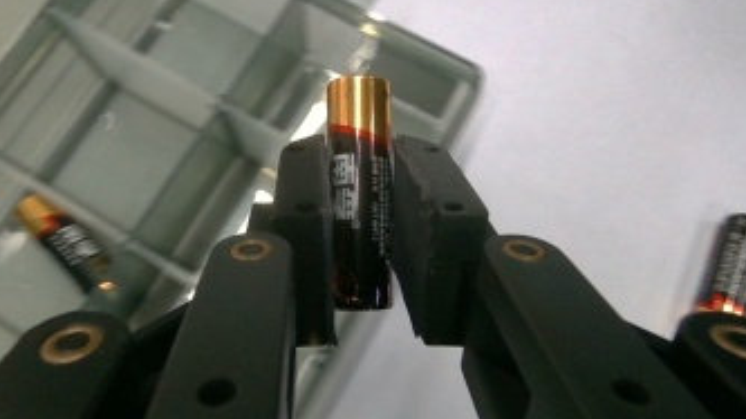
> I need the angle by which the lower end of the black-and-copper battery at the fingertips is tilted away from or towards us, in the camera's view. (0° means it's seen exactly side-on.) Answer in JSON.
{"direction": "none", "degrees": 0}
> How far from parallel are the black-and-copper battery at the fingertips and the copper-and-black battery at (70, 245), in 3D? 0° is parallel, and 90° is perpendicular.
44°
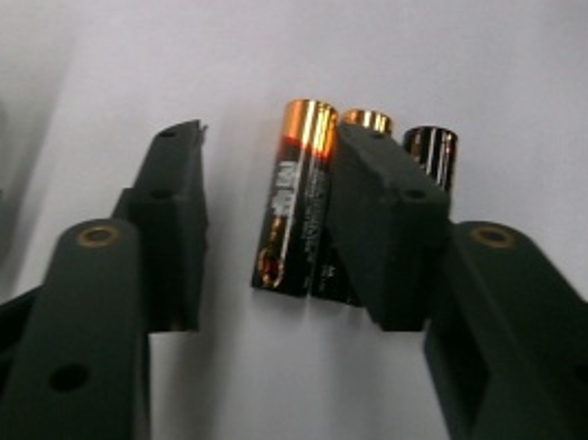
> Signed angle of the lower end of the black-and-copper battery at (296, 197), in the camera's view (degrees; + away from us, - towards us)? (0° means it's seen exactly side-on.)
-12
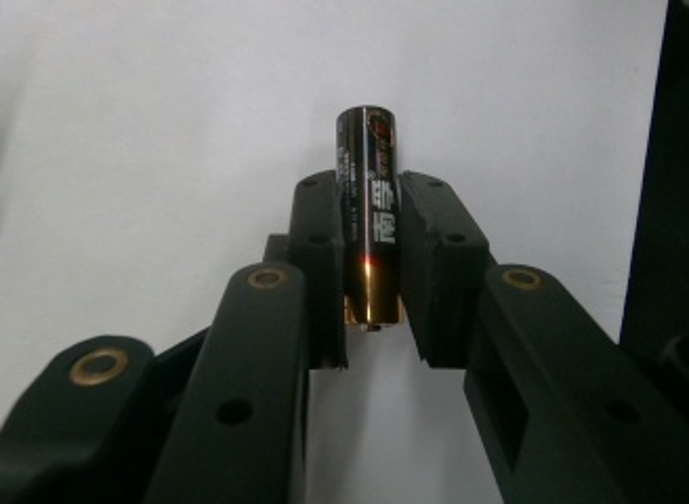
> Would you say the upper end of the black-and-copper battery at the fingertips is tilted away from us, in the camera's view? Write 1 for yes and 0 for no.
1
